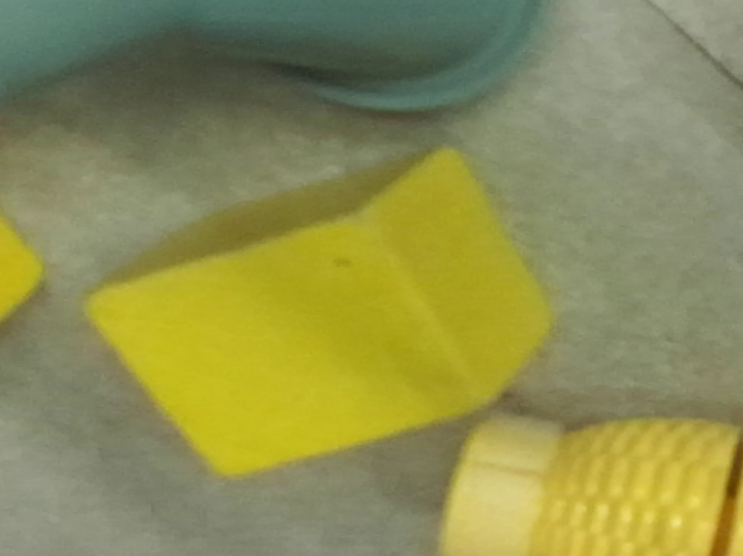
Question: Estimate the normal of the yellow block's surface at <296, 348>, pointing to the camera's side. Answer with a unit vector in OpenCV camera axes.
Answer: (-0.26, 0.50, -0.83)

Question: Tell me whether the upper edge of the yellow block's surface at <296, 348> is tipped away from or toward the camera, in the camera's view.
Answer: toward the camera

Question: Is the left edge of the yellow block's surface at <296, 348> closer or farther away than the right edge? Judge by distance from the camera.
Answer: farther away

